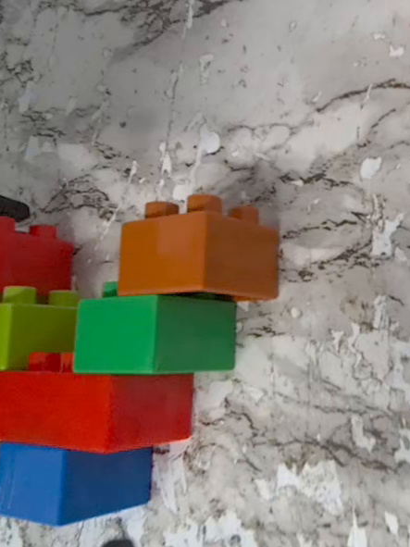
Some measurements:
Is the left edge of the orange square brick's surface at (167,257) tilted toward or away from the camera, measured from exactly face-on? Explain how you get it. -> Normal (right, down, forward): (-0.65, -0.05, -0.76)
Result: away
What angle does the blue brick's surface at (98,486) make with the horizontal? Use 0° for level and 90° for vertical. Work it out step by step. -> Normal (right, down, forward): (0.66, 0.01, -0.75)
Up: (-0.68, -0.11, -0.73)
Result: 84°
